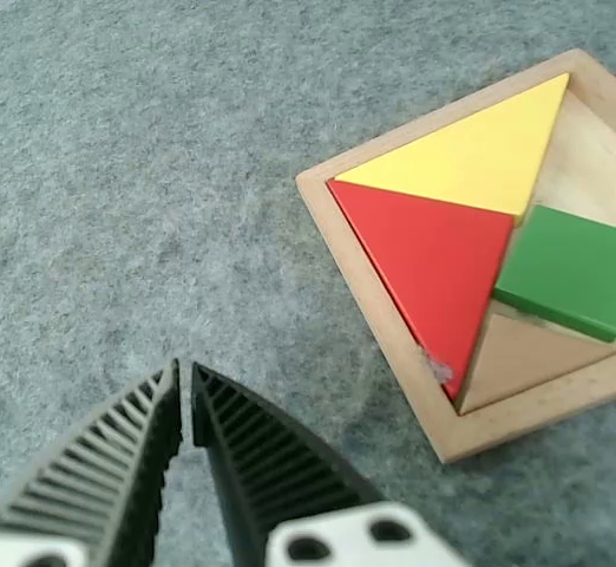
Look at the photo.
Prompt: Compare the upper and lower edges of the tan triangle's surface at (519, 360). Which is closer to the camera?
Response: Lower.

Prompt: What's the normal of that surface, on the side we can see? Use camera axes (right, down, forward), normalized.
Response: x=-0.16, y=-0.44, z=-0.89

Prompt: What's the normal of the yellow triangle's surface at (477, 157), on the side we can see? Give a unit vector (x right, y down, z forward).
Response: x=-0.16, y=-0.48, z=-0.86

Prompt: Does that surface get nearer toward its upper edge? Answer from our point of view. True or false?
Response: False.

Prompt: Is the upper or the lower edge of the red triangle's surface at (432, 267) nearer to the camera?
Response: Lower.

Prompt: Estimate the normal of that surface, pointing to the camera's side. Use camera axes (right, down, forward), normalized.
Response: x=-0.17, y=-0.47, z=-0.87

